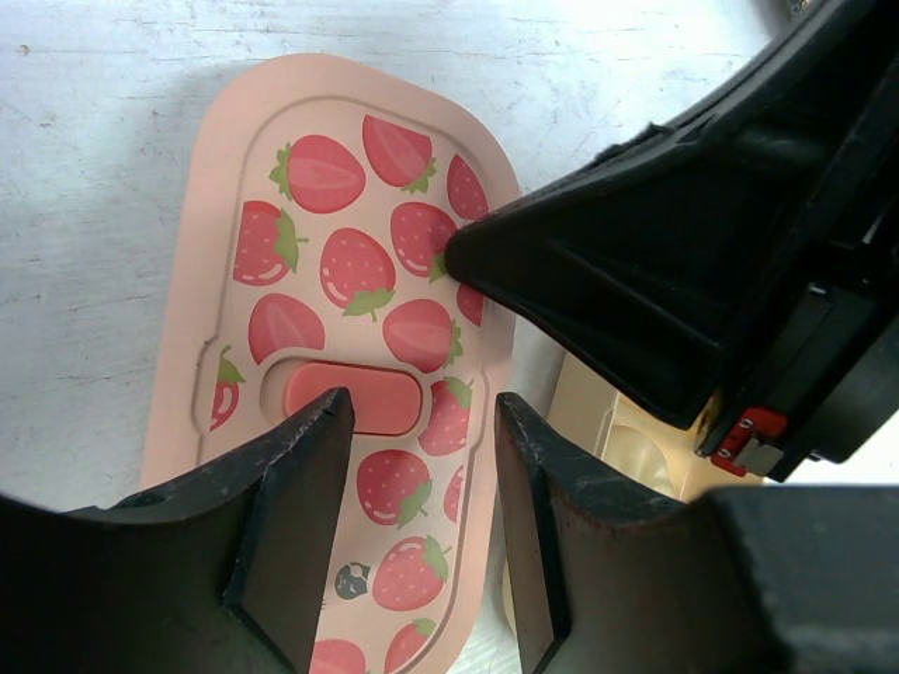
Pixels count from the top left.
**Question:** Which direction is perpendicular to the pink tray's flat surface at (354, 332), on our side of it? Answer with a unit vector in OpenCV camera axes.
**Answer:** (0.48, 0.01, -0.88)

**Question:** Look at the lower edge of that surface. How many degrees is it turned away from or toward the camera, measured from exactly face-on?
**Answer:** 0°

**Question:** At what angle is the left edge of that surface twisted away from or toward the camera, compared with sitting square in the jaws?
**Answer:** Toward by 28°

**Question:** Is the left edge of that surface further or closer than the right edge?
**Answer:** Closer

